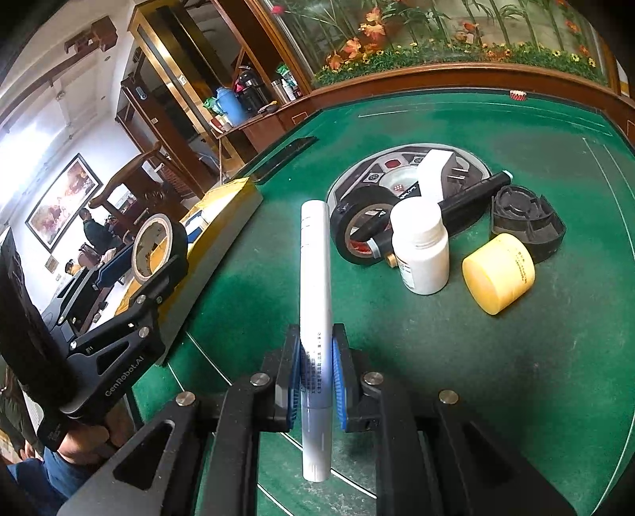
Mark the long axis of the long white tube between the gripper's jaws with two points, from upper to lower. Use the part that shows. column 315, row 200 and column 316, row 481
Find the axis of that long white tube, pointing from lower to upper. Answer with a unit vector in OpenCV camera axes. (0.00, -0.94, 0.34)
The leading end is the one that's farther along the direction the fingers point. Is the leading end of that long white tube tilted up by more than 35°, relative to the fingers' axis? Yes
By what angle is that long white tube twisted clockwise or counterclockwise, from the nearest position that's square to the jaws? 0°
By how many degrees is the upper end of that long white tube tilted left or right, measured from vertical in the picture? 0°
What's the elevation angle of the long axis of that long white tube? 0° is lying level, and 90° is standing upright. 22°
